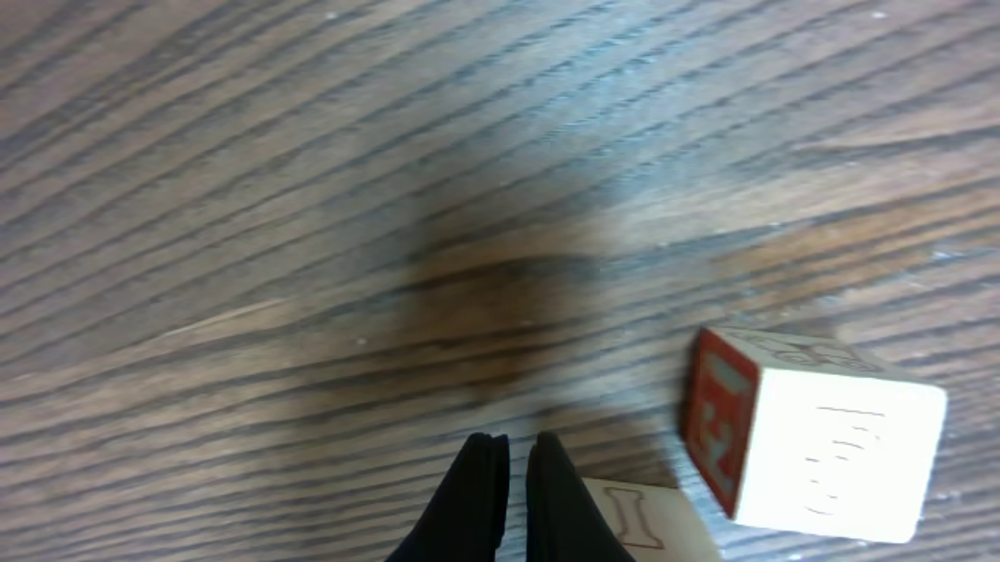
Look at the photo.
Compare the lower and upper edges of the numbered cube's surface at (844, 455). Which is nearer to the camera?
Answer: the upper edge
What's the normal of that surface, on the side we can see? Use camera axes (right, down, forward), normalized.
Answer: [-0.05, 0.14, -0.99]
